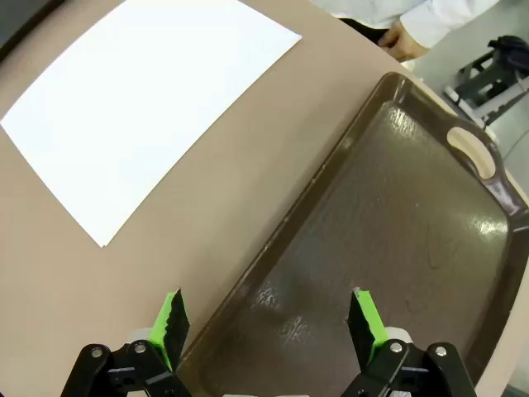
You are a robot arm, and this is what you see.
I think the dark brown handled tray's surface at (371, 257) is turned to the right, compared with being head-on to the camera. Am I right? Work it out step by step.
Normal (right, down, forward): [0.12, -0.20, -0.97]
Result: Yes.
